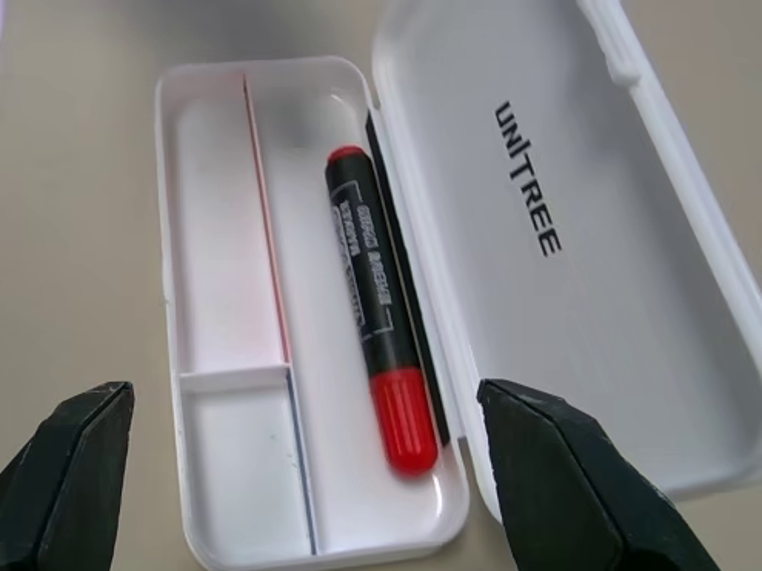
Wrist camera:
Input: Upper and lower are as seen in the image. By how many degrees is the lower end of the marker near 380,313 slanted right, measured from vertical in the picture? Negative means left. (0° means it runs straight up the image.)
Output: 13
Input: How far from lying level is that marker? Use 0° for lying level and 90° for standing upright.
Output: 1 deg.
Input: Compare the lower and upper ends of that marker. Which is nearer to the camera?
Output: The lower end.
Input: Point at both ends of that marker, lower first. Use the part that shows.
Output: 416,476 and 342,146
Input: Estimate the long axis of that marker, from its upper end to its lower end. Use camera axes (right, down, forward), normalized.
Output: x=0.21, y=0.88, z=-0.43
